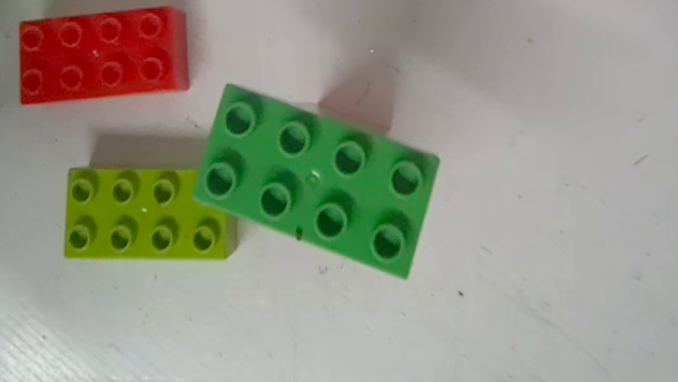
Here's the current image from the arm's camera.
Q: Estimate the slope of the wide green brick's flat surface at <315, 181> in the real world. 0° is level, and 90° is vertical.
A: 2 degrees
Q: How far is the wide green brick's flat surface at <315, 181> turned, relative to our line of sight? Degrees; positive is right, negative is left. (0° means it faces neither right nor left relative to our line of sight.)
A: -8
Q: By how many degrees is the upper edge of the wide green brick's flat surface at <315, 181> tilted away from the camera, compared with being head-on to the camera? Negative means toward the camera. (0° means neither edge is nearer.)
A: -6
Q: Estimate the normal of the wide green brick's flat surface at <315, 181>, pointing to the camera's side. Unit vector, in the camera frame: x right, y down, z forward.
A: [-0.10, 0.12, -0.99]
